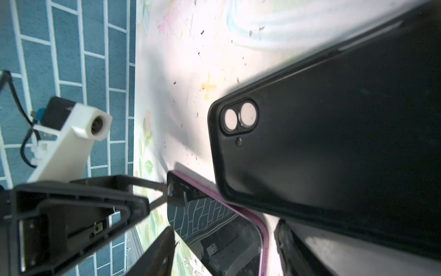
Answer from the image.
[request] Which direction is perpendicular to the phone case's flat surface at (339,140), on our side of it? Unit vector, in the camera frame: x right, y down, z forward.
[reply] x=-0.77, y=0.02, z=-0.64
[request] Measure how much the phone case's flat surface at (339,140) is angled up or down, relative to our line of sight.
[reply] down by 1 degree
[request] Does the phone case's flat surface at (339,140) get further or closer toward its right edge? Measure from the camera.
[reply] closer
